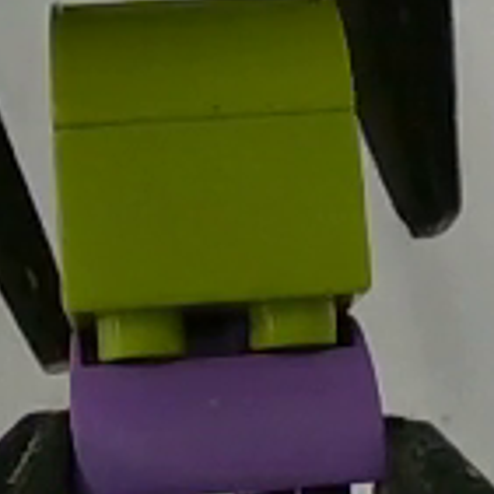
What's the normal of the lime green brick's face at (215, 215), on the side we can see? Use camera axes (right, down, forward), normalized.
(0.05, -0.19, -0.98)
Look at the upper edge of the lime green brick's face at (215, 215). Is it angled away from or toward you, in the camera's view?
Away.
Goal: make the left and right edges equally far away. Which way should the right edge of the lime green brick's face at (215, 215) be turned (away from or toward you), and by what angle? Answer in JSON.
{"turn": "toward", "degrees": 2}
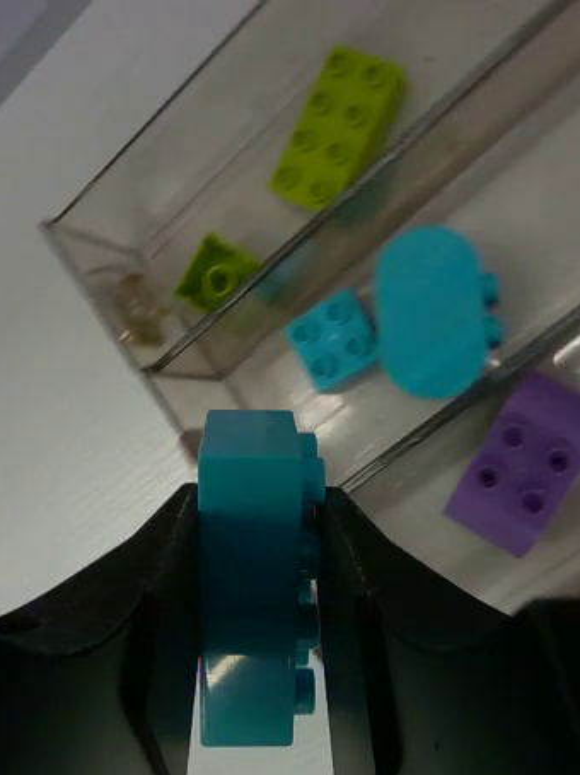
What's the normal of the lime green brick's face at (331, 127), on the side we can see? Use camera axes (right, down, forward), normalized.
(-0.31, 0.00, -0.95)
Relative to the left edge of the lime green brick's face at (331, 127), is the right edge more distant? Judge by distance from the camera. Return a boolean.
False
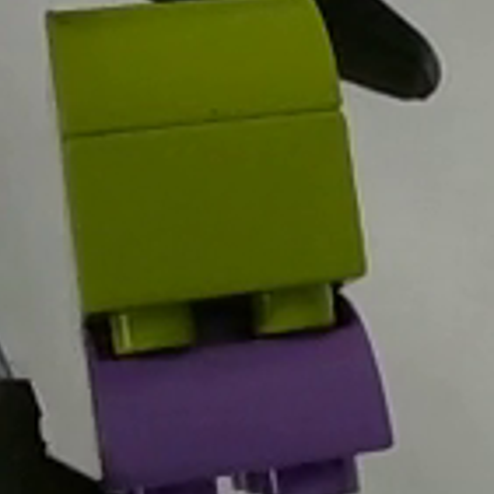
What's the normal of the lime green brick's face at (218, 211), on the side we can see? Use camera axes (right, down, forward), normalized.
(0.07, -0.09, -0.99)
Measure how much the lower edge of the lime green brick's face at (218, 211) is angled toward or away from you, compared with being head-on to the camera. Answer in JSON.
{"direction": "toward", "degrees": 7}
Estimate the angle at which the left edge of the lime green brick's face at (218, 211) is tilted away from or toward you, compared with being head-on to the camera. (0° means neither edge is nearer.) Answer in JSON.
{"direction": "toward", "degrees": 3}
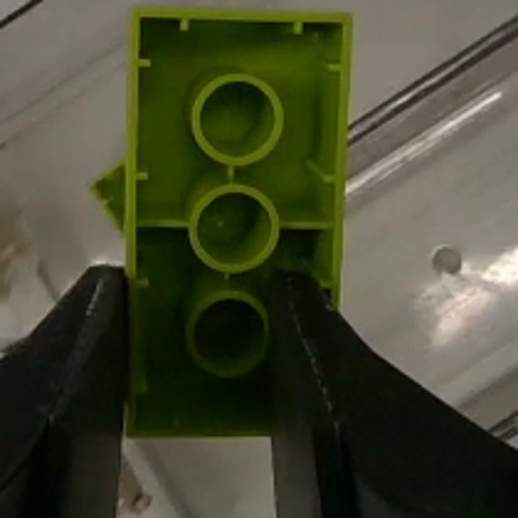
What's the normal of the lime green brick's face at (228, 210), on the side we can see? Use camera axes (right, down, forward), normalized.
(0.18, 0.13, -0.98)
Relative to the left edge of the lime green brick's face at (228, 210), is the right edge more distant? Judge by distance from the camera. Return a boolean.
True
